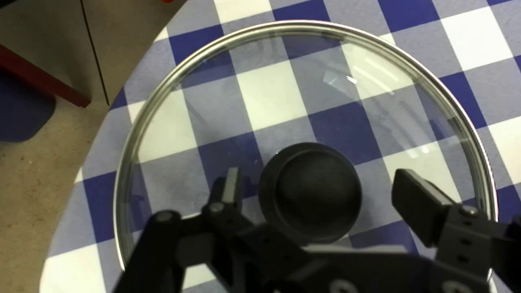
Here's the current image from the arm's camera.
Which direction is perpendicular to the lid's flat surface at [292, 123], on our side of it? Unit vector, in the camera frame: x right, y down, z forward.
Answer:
(0.01, -0.15, -0.99)
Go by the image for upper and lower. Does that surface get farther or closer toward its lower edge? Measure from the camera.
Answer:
closer
